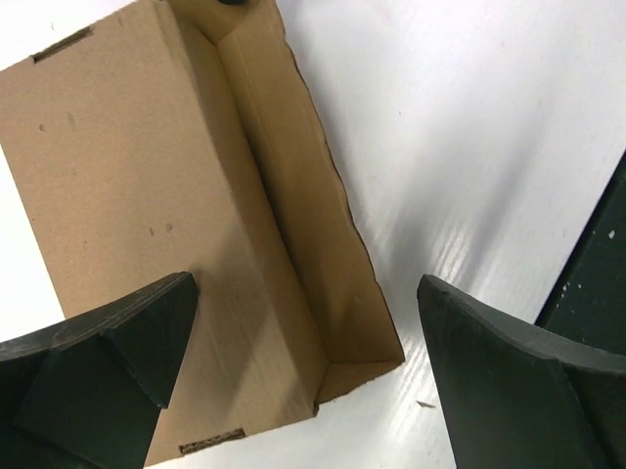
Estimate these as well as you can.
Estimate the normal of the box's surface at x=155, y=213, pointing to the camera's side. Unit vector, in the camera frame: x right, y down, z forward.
x=-0.17, y=0.05, z=-0.98
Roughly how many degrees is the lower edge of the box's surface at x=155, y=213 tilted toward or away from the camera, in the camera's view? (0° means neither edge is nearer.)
0 deg
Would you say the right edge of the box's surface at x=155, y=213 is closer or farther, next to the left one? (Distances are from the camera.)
closer
